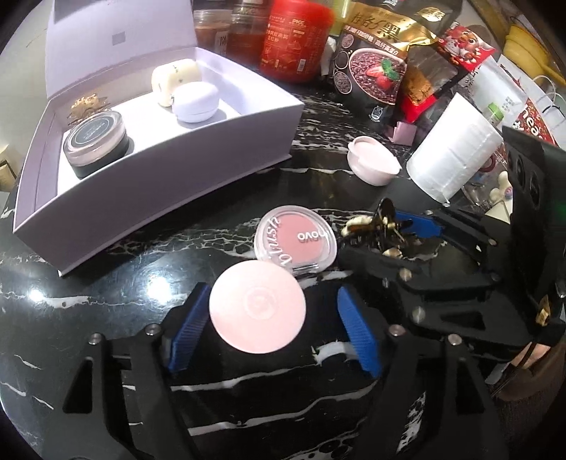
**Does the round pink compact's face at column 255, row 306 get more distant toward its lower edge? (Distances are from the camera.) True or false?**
False.

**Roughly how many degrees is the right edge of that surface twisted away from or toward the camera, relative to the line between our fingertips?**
Away from the camera by 8°.

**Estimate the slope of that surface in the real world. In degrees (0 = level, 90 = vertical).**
2°.

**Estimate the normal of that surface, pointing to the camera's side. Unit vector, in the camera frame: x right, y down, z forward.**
[0.19, -0.48, -0.85]

